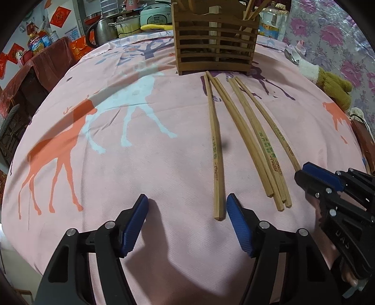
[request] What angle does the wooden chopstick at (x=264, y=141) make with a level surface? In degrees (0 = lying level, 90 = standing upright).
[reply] 1 degree
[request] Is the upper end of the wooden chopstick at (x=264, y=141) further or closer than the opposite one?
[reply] further
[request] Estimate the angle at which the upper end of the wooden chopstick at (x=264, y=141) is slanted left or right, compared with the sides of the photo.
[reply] 25 degrees left
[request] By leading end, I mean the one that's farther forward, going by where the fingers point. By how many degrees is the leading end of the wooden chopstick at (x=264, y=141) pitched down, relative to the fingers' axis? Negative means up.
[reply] -45
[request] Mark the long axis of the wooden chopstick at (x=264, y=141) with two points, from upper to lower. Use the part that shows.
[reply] (x=229, y=79) and (x=287, y=207)
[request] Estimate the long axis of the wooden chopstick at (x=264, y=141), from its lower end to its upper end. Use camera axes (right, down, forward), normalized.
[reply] (-0.12, -0.84, 0.54)
